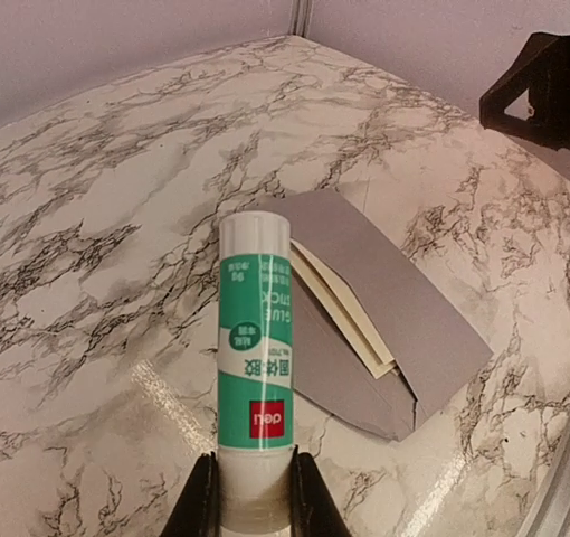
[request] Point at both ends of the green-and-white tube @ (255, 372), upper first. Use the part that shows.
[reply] (252, 211) and (258, 533)
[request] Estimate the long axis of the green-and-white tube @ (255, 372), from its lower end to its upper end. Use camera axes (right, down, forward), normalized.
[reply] (-0.04, -0.96, 0.27)
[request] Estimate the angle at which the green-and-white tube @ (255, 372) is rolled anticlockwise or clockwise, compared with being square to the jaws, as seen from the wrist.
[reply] 0 degrees
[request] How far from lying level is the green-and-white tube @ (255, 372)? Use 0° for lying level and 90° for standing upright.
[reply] 23 degrees
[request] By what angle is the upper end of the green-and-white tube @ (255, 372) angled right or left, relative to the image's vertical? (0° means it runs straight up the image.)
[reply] 1 degree left
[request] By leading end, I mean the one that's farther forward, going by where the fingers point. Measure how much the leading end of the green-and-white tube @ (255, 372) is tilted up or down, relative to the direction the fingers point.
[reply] 51 degrees up
